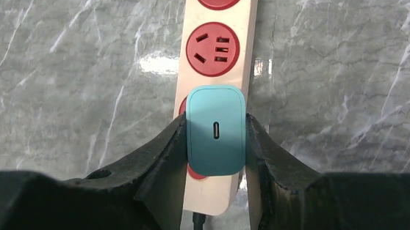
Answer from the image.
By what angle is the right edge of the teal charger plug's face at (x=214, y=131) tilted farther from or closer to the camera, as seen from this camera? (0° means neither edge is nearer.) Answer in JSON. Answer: {"direction": "none", "degrees": 0}
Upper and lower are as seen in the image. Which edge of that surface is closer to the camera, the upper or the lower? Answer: Upper.
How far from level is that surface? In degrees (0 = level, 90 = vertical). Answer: 15°.
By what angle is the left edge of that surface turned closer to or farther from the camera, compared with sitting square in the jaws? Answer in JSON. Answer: {"direction": "closer", "degrees": 3}
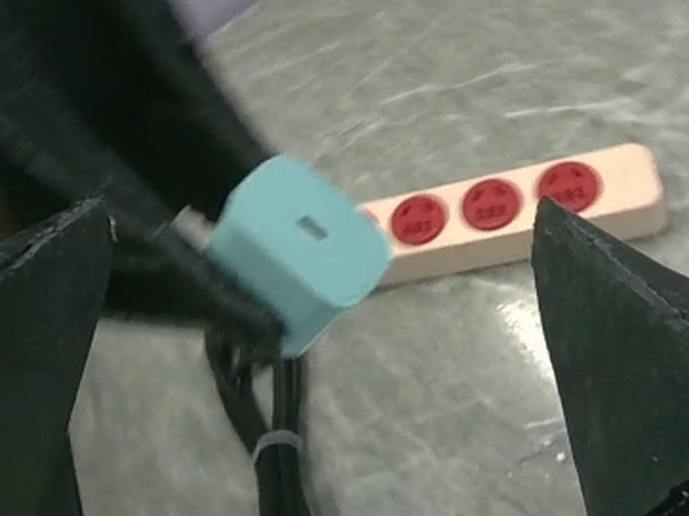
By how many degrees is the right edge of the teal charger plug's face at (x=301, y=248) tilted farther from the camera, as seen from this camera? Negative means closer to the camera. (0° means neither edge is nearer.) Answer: 19
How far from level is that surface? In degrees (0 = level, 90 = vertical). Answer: 46°.
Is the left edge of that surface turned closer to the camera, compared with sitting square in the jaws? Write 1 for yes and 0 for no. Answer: 1
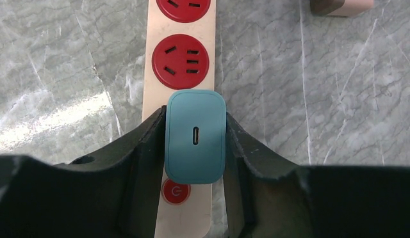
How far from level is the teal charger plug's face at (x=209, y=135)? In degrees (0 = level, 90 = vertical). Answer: 16°.
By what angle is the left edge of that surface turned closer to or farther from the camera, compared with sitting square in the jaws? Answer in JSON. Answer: {"direction": "farther", "degrees": 2}
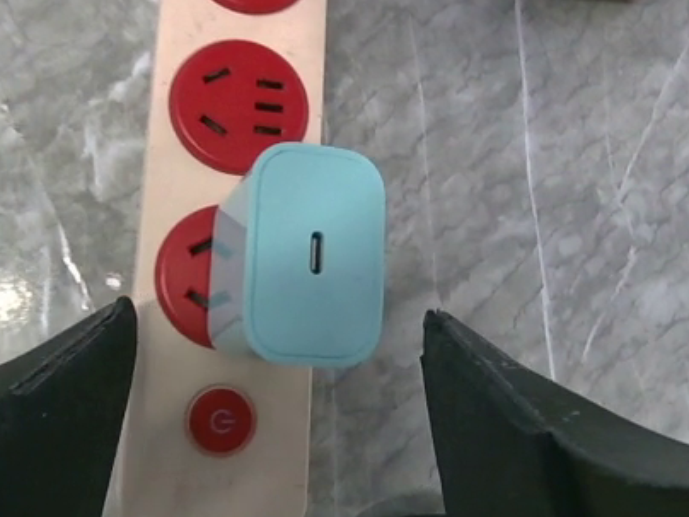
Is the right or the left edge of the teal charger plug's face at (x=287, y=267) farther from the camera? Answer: Right.
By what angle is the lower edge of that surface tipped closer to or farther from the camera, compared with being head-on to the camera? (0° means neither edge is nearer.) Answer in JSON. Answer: {"direction": "closer", "degrees": 6}
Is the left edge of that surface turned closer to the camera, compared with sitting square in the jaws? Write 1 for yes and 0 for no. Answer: 1
